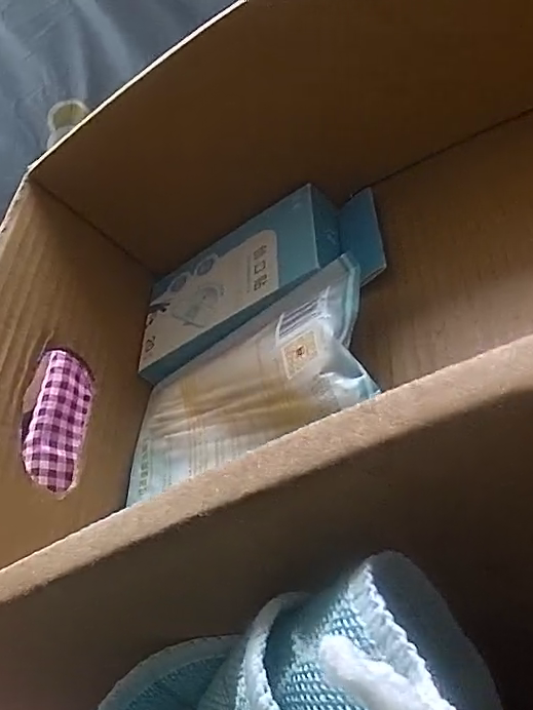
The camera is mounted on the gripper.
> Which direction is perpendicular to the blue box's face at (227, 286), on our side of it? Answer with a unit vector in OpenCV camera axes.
x=-0.63, y=-0.55, z=-0.55
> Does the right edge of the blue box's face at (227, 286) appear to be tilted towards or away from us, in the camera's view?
towards
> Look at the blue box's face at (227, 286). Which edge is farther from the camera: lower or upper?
upper
